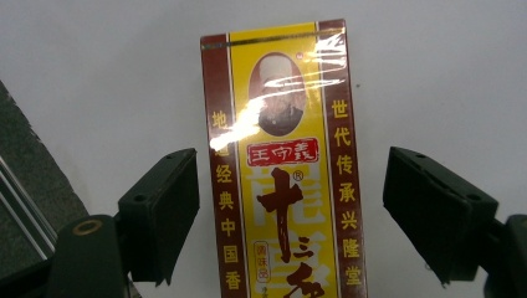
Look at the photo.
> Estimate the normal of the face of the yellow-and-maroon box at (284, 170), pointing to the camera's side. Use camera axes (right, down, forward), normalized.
(-0.08, 0.00, -1.00)
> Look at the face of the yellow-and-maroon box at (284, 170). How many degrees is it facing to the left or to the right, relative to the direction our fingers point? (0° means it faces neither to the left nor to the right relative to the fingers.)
5° left
